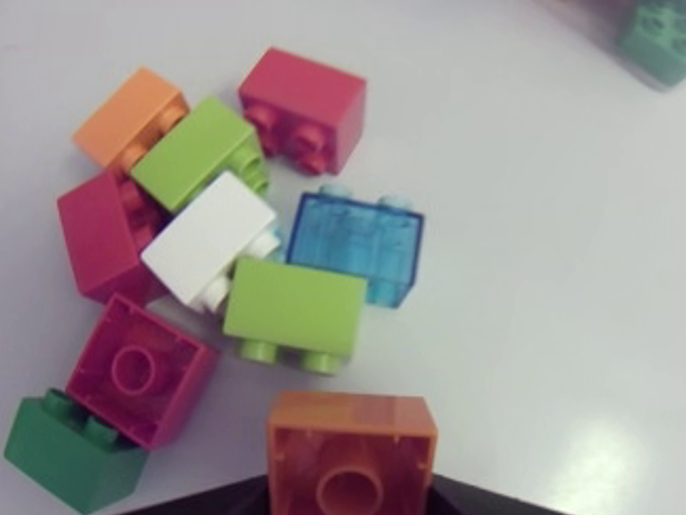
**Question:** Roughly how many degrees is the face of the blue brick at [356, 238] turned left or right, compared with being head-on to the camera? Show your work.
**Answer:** Normal (right, down, forward): x=0.00, y=-0.21, z=-0.98
Result: Right by 1 degree.

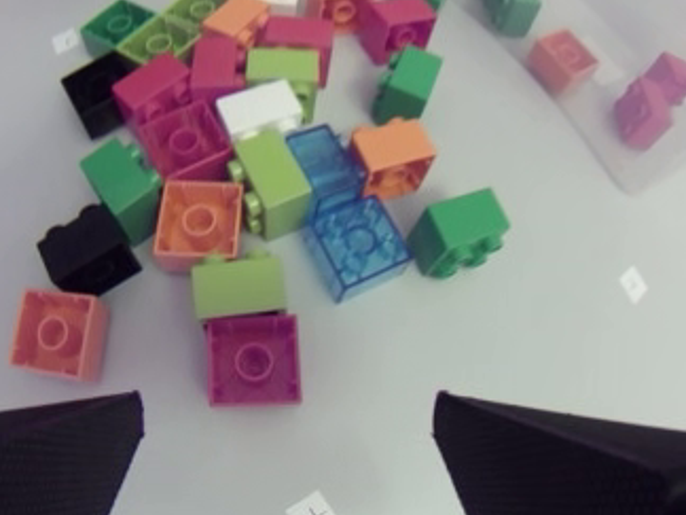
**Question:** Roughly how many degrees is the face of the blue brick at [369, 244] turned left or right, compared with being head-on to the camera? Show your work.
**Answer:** Normal (right, down, forward): x=0.12, y=-0.35, z=-0.93
Result: Right by 11 degrees.

